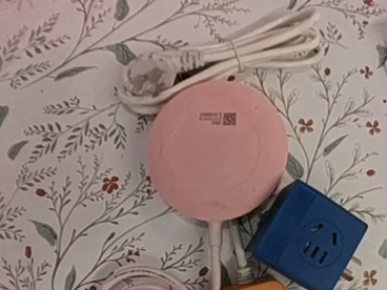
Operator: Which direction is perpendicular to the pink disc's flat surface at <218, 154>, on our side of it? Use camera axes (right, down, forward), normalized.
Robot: x=-0.21, y=-0.18, z=-0.96
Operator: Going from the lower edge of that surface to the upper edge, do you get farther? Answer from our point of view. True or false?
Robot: true
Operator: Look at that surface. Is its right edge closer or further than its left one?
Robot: closer
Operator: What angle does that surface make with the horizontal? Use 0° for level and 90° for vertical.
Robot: 10°
